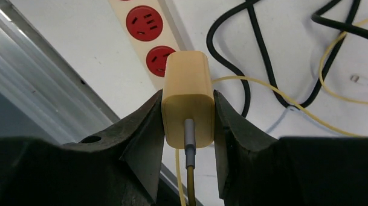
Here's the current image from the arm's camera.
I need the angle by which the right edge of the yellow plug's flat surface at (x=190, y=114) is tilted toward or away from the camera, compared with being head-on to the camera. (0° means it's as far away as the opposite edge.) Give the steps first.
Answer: Normal (right, down, forward): x=0.00, y=0.59, z=-0.80
Result: away by 1 deg
